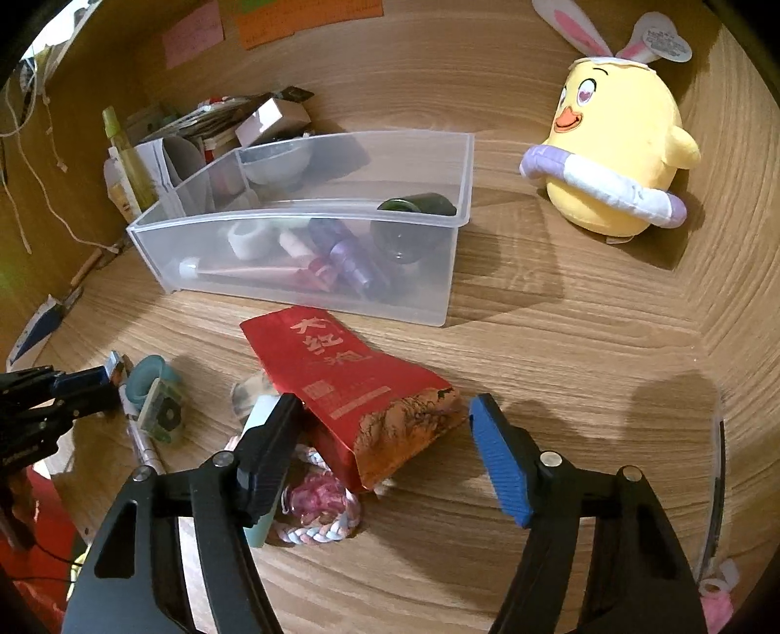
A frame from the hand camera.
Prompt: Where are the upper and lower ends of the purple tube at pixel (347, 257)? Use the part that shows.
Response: (313, 217) and (382, 298)

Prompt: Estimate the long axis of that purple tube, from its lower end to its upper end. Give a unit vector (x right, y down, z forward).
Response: x=-0.51, y=-0.61, z=-0.60

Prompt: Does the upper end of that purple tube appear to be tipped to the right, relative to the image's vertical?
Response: nope

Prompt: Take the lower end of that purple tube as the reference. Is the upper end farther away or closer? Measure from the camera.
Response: closer

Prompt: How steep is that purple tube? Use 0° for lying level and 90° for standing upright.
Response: 64 deg

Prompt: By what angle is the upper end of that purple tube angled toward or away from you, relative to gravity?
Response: away from me by 9 deg

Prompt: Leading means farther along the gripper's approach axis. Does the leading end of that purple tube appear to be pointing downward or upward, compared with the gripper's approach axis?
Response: downward

